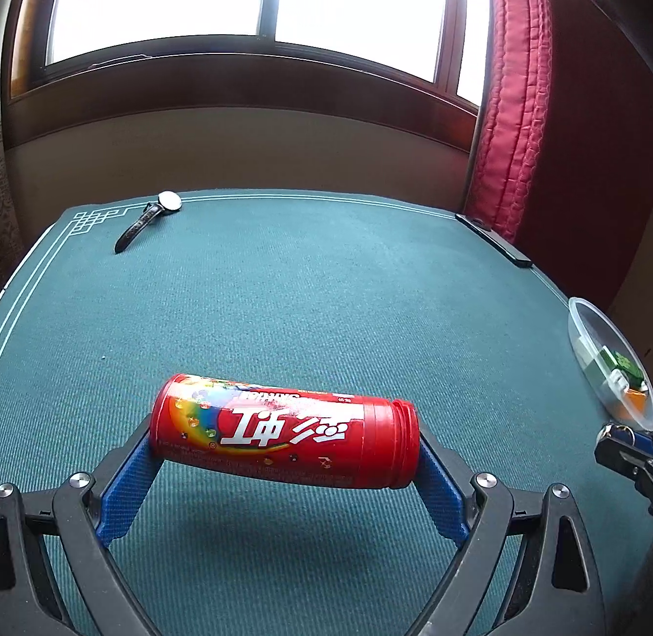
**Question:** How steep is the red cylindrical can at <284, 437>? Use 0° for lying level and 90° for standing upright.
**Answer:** 4 degrees

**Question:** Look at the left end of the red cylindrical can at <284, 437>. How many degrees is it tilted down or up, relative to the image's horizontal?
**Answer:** up by 8 degrees

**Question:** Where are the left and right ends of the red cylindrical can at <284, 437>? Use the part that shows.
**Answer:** <152, 410> and <419, 449>

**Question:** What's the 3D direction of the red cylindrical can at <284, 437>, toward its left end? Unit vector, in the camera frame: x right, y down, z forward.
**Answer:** x=-0.99, y=-0.13, z=-0.06

